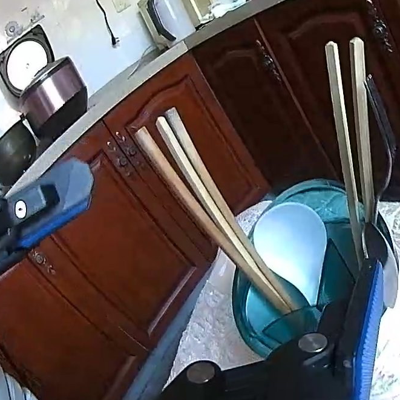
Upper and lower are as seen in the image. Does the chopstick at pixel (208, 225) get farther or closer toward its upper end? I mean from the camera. closer
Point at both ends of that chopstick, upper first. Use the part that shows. (137, 130) and (289, 311)
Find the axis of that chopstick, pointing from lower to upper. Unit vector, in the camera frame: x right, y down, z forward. (-0.63, -0.74, -0.24)
